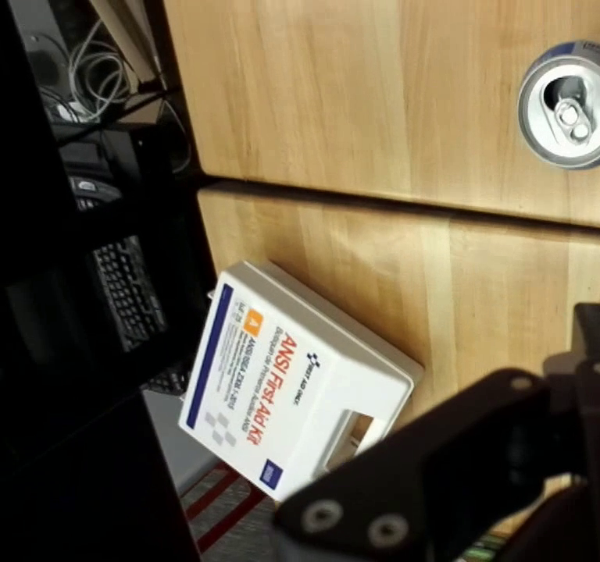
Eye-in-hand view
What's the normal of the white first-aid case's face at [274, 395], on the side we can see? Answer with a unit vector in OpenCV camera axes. [-0.59, 0.39, -0.71]
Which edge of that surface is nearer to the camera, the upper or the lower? Upper.
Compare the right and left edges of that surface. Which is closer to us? Right.
